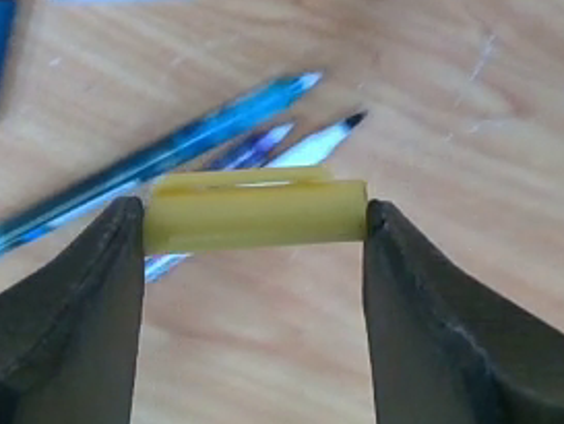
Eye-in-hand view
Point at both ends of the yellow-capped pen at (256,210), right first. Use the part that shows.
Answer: (368,207) and (144,213)
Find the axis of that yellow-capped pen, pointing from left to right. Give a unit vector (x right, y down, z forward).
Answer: (1.00, -0.03, -0.02)
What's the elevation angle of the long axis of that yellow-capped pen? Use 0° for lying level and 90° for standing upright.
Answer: 1°.
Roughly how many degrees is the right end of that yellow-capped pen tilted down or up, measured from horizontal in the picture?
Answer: Up by 2°.
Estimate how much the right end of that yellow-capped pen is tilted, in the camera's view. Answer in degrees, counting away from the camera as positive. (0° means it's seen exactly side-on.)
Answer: -3
